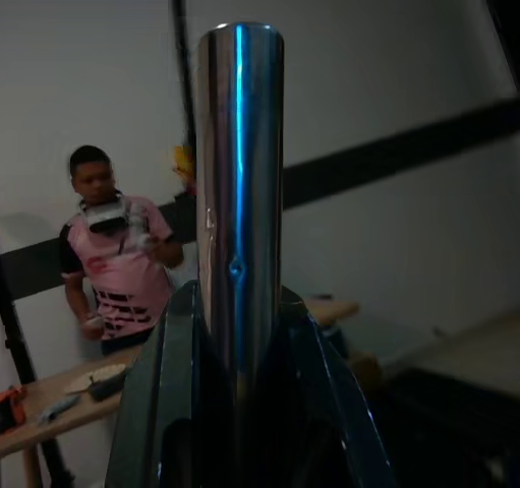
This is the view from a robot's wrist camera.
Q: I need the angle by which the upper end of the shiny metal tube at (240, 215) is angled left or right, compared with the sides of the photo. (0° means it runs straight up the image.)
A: 0 degrees
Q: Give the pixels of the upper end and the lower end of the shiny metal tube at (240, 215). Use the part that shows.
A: (241, 23) and (239, 397)
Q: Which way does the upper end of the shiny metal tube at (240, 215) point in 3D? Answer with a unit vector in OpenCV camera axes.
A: (0.01, -1.00, -0.02)
